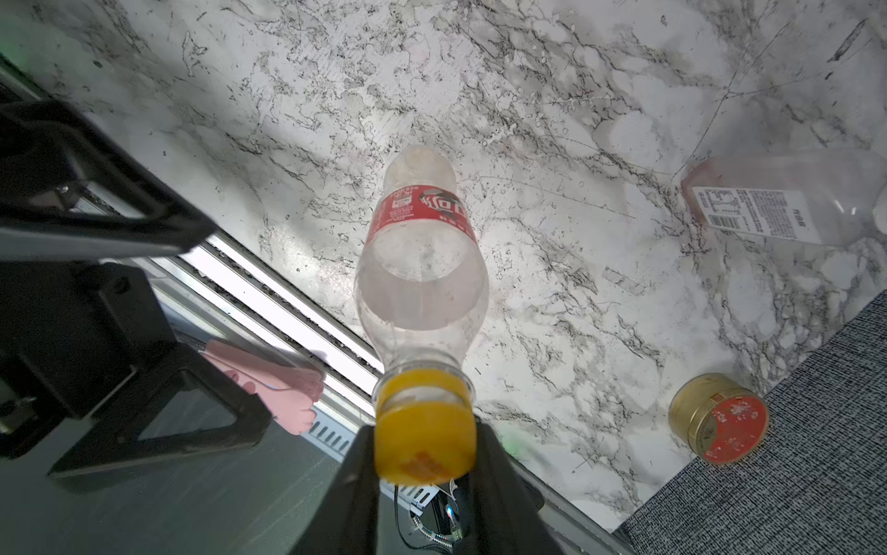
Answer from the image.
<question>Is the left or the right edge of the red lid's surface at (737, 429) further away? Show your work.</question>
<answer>Normal (right, down, forward): (0.14, 0.28, -0.95)
Result: Right</answer>
